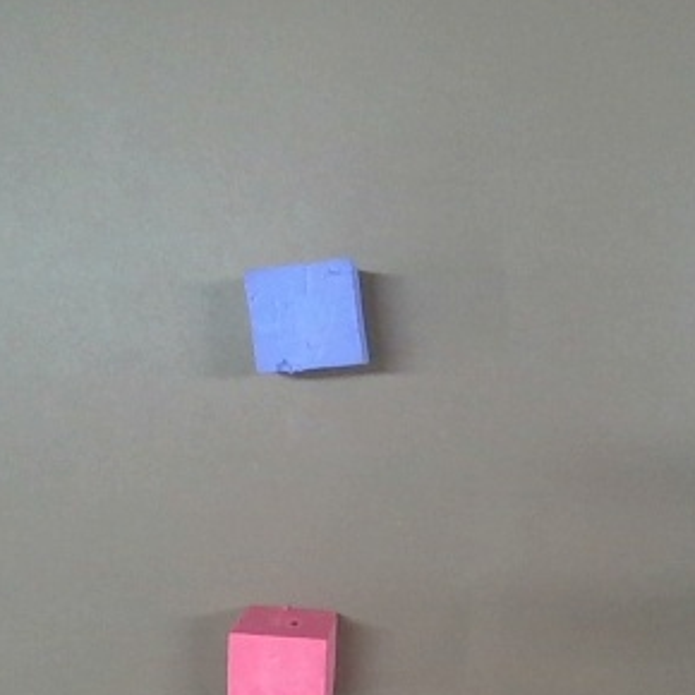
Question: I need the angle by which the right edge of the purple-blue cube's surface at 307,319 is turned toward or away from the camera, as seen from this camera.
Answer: Toward by 6 degrees.

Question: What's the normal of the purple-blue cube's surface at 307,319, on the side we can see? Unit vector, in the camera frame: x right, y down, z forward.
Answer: (-0.06, 0.02, -1.00)

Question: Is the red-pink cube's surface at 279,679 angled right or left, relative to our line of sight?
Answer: Left.

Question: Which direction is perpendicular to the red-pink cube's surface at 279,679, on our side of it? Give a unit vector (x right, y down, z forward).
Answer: (-0.14, -0.02, -0.99)

